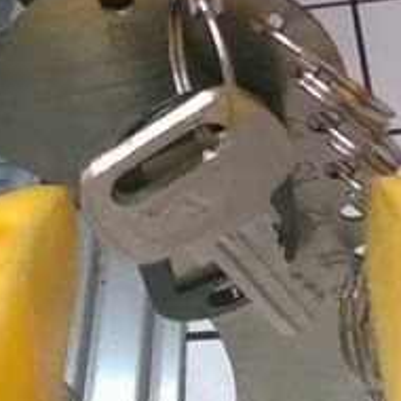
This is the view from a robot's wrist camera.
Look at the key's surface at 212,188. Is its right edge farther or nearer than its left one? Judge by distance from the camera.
farther

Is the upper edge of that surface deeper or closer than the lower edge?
closer

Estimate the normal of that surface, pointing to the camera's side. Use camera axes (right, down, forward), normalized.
x=0.14, y=0.76, z=-0.64

